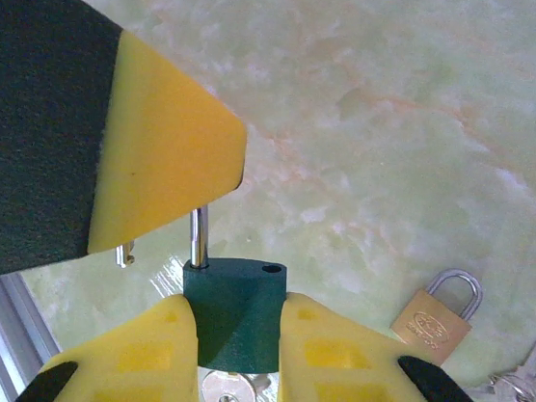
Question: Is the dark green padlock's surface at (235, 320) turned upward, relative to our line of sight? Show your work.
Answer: Normal (right, down, forward): x=-0.05, y=0.14, z=-0.99
Result: no

